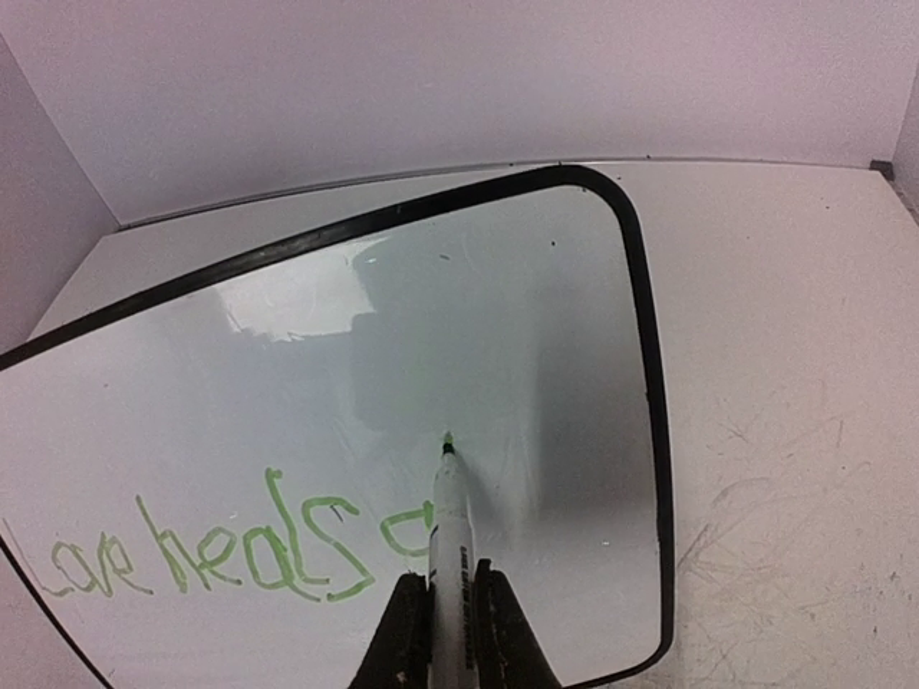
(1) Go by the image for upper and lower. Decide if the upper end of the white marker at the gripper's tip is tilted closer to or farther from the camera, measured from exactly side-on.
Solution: Farther
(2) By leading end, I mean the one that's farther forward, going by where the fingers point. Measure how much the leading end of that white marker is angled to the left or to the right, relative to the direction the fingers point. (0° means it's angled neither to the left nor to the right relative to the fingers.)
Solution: 0 degrees
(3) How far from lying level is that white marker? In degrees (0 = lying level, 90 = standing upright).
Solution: 41 degrees
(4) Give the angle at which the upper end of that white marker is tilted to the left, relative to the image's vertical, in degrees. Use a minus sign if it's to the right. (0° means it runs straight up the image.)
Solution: 1
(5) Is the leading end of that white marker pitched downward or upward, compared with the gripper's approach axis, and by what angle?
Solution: 19 degrees down
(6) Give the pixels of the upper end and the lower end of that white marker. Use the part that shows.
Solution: 449,434 and 453,688
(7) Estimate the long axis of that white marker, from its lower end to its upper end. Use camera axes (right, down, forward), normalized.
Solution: x=-0.03, y=-0.13, z=0.99
